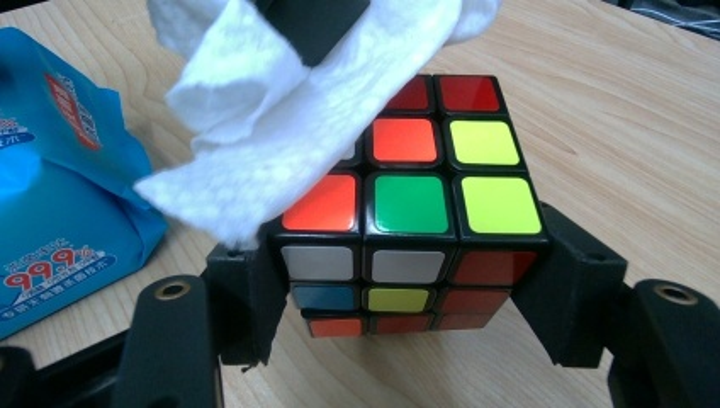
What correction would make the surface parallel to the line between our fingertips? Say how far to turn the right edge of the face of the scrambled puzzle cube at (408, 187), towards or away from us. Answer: Turn it 1° away from us
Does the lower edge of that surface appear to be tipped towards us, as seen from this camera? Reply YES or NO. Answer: YES
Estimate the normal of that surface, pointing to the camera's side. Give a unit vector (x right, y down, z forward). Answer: x=0.00, y=-0.53, z=-0.85
